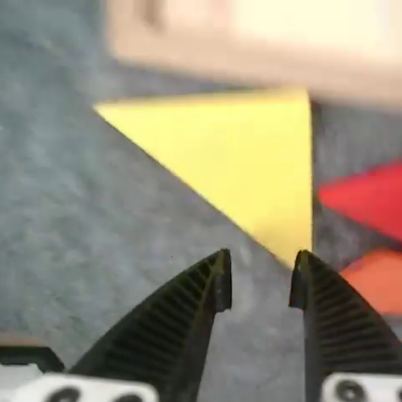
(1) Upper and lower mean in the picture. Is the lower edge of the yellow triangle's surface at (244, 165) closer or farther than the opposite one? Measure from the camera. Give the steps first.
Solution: Normal (right, down, forward): (-0.08, 0.36, -0.93)
Result: farther
